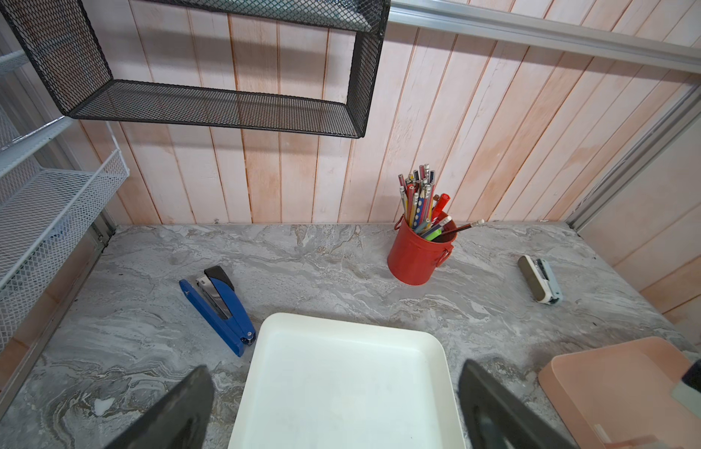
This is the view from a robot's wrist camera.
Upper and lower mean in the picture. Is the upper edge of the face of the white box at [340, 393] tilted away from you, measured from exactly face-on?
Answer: yep
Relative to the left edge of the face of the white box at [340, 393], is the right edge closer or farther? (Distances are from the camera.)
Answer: farther
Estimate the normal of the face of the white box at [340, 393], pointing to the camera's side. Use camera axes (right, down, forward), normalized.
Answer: x=0.16, y=-0.72, z=-0.68
